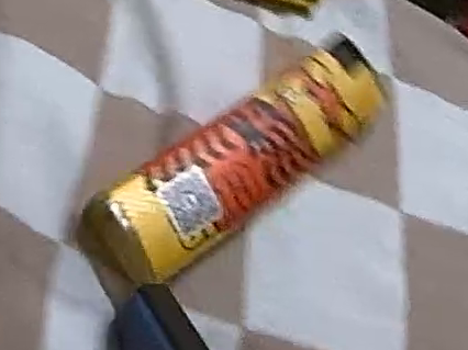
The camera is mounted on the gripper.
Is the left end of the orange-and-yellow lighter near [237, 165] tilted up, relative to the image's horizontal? no
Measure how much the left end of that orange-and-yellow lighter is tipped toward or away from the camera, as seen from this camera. toward by 37°
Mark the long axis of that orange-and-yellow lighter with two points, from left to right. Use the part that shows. [99, 262] and [368, 61]
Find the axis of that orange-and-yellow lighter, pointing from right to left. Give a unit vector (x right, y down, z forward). [-0.67, 0.48, -0.56]
